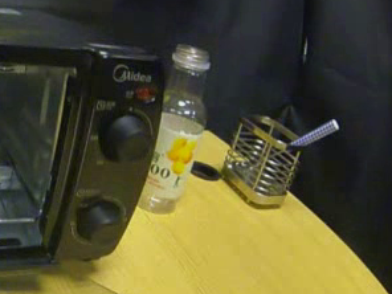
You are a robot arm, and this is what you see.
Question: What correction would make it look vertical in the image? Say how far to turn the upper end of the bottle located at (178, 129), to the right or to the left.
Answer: turn it to the left by 12°

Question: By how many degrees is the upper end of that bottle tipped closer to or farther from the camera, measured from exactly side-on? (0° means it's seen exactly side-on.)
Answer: closer to the camera by 10°

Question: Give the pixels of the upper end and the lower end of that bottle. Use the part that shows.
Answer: (191, 45) and (156, 212)

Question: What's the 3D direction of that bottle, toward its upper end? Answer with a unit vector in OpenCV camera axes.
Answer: (0.25, -0.95, -0.20)

